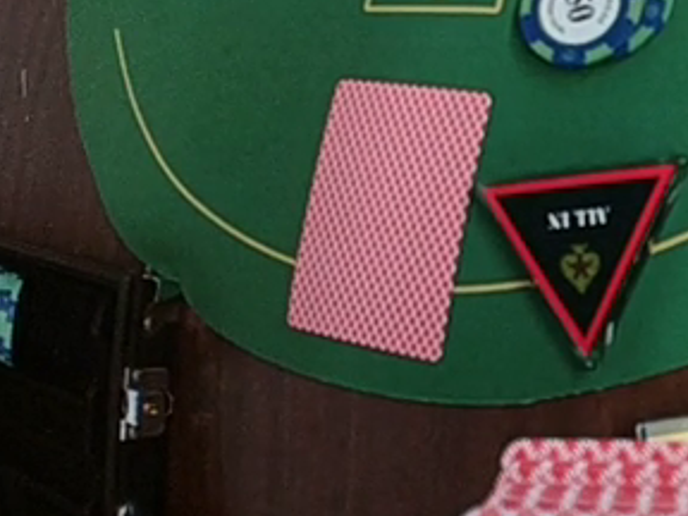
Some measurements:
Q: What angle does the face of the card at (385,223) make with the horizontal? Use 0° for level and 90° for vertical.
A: 0°
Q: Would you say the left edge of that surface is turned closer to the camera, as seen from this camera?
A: No
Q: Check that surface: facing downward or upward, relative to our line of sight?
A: Up
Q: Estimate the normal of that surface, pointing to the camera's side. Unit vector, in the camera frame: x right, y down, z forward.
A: x=-0.55, y=-0.09, z=-0.83
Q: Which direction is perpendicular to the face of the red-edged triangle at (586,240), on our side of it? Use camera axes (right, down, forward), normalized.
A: x=-0.55, y=-0.08, z=-0.83
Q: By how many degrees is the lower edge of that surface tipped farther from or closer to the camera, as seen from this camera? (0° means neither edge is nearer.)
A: Closer by 6°
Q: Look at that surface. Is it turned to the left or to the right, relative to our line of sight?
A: Left
